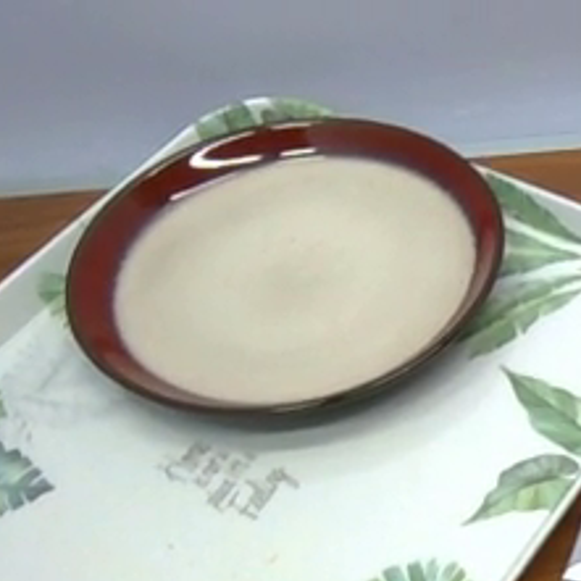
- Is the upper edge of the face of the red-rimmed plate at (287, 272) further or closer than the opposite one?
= Further
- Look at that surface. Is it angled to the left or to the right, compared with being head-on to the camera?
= Left
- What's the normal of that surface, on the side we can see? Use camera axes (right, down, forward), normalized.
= [-0.29, -0.70, -0.66]
